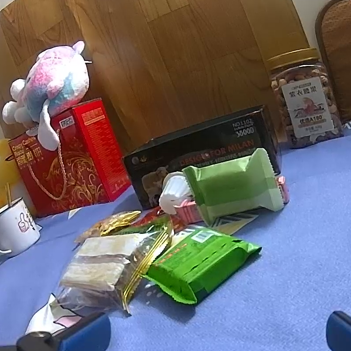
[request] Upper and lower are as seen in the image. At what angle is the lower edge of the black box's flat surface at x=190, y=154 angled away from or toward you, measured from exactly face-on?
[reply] 14 deg away
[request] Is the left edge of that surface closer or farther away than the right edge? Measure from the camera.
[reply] farther away
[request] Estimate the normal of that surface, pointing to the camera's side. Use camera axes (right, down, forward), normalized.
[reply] (-0.30, 0.29, -0.91)
